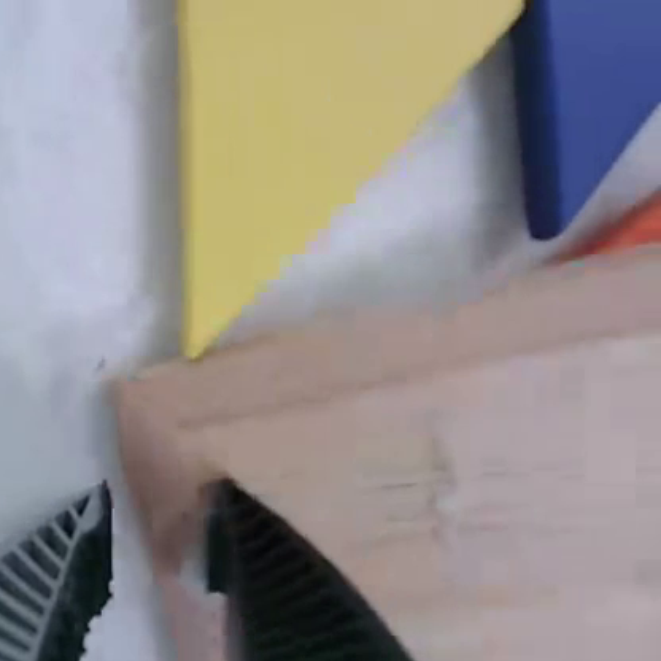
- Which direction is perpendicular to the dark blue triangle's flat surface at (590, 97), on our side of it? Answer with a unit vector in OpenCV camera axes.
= (0.29, 0.28, -0.92)
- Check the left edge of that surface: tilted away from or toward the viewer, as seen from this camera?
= Toward
